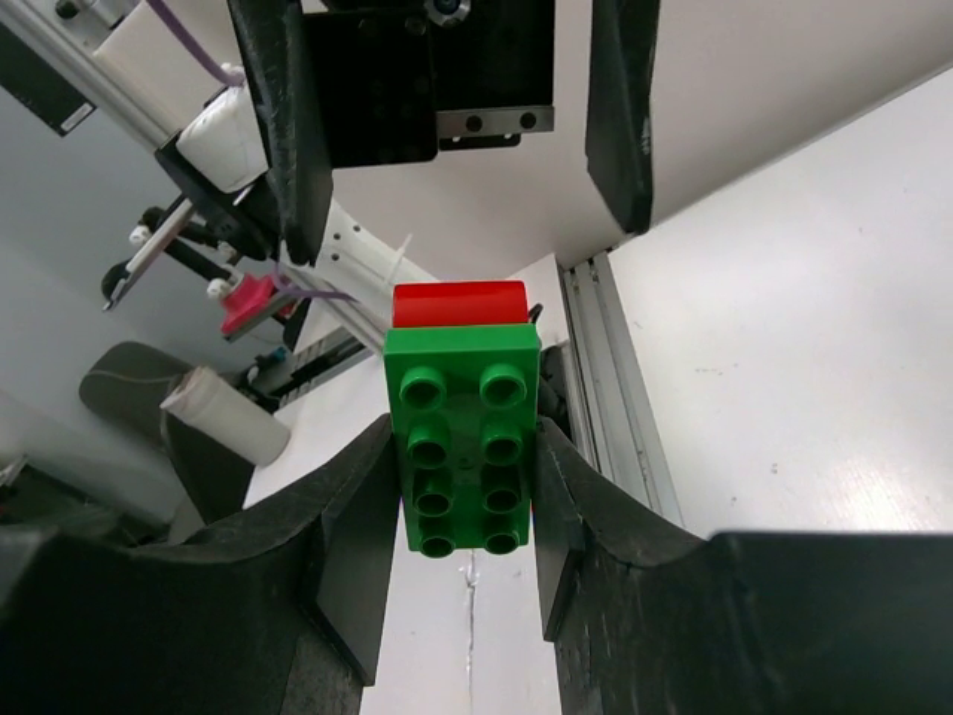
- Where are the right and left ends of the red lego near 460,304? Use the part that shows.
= 529,299 and 391,308
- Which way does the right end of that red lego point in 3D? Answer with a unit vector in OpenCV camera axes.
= [1.00, -0.07, 0.04]
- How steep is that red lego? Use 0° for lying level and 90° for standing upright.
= 34°
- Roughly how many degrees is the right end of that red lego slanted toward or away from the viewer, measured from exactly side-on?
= Away from the viewer by 1°
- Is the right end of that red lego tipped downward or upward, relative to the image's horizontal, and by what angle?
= Upward by 4°
